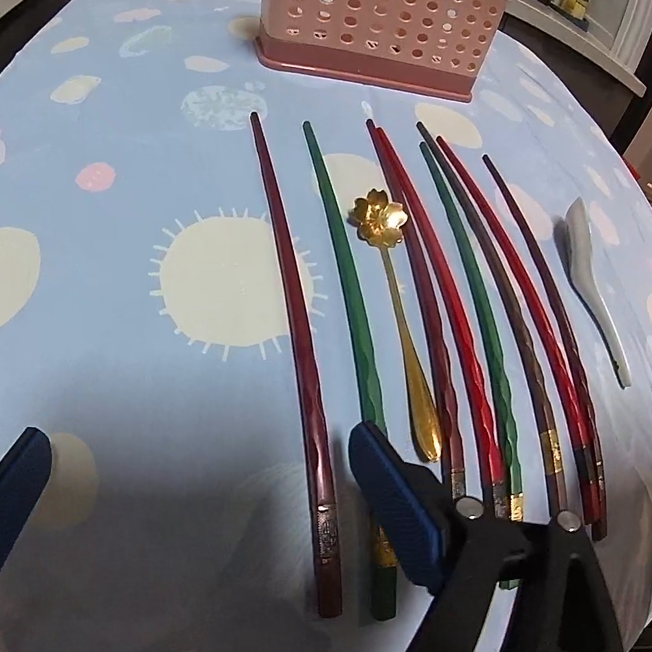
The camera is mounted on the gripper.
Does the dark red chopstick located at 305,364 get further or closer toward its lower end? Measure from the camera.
closer
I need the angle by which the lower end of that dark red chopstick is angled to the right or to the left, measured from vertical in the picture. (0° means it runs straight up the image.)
9 degrees to the right
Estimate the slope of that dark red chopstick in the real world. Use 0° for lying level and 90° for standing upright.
0 degrees
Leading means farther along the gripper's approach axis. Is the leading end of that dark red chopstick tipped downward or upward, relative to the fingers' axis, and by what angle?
47 degrees upward
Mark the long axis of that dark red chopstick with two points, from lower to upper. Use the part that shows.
329,617 and 252,112
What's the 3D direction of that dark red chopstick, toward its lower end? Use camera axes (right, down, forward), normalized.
[0.18, 0.90, -0.40]
